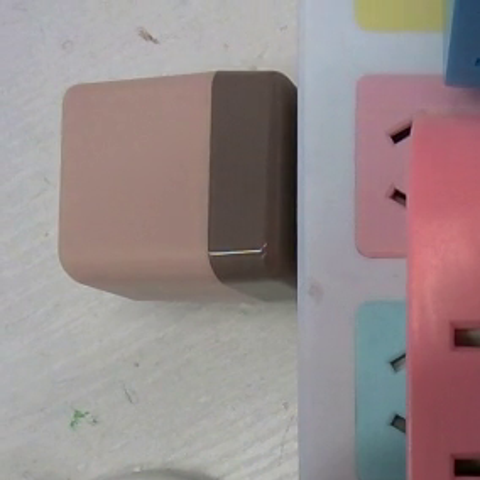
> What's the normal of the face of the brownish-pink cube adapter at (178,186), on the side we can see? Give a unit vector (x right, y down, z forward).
x=-0.50, y=-0.24, z=-0.83
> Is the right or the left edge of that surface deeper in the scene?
The left edge
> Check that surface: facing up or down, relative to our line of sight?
Up
